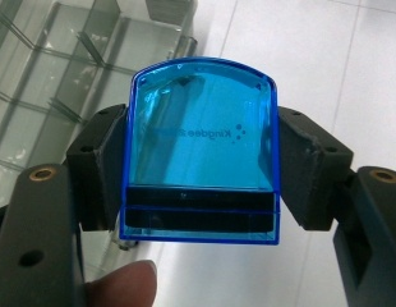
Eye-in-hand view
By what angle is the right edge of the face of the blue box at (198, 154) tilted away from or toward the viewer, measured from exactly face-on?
4 deg away

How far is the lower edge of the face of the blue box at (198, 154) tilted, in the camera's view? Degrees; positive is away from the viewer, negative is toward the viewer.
-10

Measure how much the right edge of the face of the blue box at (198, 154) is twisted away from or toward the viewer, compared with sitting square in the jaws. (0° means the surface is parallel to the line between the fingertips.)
0 deg

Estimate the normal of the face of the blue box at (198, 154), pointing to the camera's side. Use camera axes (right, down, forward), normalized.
x=0.07, y=-0.17, z=-0.98

